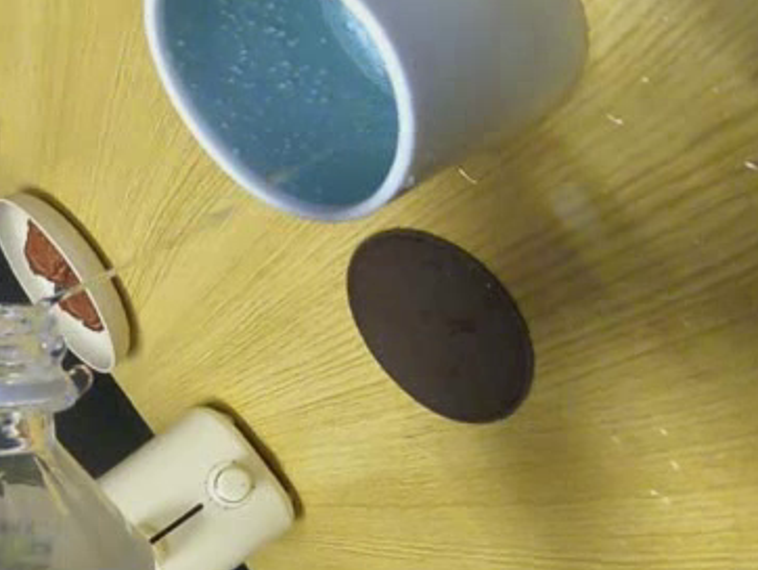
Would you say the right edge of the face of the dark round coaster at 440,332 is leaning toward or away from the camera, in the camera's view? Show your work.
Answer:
Normal (right, down, forward): [-0.63, 0.45, -0.64]
Result: toward
